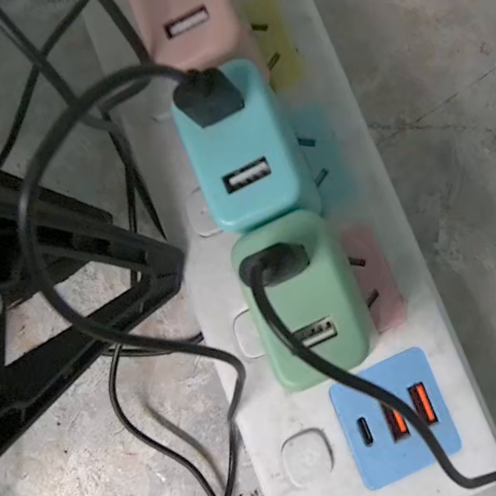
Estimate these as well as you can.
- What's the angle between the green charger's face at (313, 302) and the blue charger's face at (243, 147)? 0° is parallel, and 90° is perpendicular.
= 1°
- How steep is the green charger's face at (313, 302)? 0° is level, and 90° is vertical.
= 3°
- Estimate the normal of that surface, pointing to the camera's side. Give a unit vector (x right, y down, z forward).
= (-0.19, -0.04, -0.98)
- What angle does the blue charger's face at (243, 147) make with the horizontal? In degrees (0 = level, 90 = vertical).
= 3°
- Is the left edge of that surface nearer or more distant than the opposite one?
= more distant
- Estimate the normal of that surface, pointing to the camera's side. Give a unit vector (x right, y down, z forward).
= (-0.18, -0.05, -0.98)
